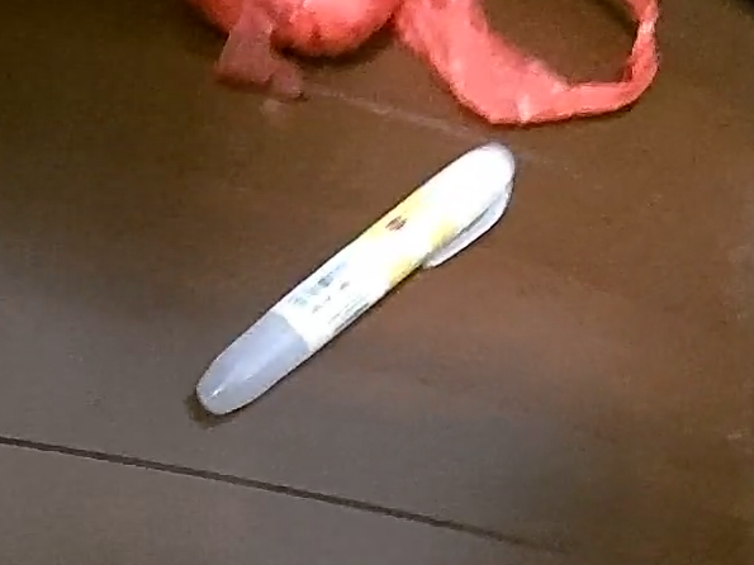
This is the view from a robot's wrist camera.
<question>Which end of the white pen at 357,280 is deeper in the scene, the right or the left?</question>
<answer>the right end</answer>
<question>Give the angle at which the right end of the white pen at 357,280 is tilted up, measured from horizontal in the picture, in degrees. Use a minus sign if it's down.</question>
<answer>38</answer>
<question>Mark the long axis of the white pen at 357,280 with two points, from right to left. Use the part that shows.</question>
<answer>515,157 and 199,408</answer>
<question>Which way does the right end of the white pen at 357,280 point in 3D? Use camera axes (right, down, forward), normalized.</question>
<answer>[0.67, -0.54, 0.51]</answer>
